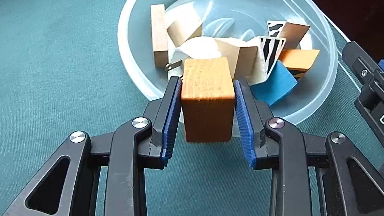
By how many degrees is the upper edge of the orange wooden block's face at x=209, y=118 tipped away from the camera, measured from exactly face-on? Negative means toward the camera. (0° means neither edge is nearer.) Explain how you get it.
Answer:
Normal (right, down, forward): x=-0.08, y=0.61, z=-0.79
Result: -41
